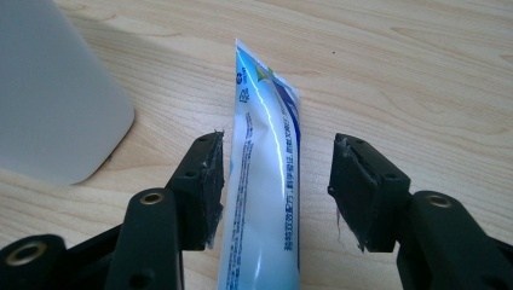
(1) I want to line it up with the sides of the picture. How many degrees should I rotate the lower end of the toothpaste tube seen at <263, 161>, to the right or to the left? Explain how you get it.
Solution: Ends: lower <263, 289>; upper <262, 40>
Result: 0°
